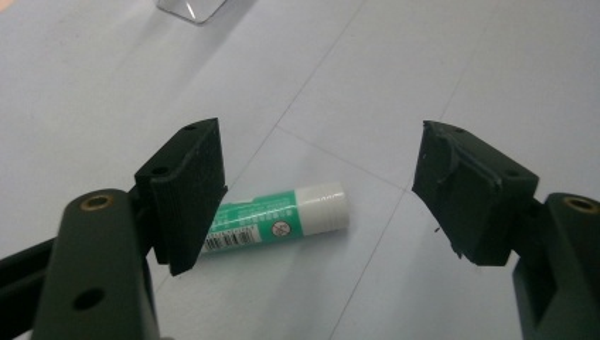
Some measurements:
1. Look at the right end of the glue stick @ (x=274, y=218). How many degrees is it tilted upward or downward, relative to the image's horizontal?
up by 12°
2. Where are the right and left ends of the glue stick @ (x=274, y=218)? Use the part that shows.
(x=346, y=202) and (x=200, y=234)
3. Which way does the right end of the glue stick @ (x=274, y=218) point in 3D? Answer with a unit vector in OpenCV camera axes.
[0.98, -0.21, 0.02]
